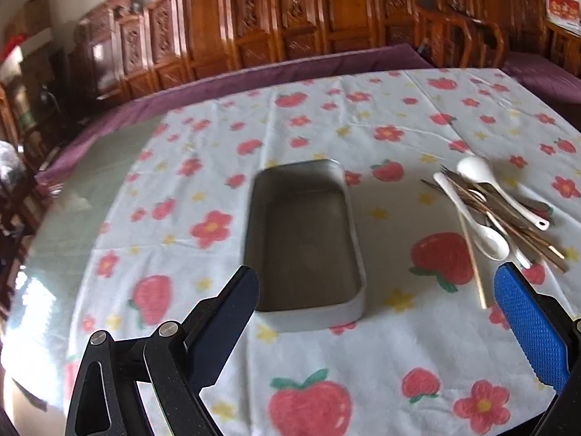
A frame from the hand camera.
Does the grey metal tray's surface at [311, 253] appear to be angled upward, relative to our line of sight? Yes
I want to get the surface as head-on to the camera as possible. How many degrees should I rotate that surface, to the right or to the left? Turn it right by 11 deg
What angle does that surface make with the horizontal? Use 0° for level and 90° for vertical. 2 deg
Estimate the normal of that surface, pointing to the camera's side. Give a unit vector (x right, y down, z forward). x=-0.20, y=-0.66, z=-0.73
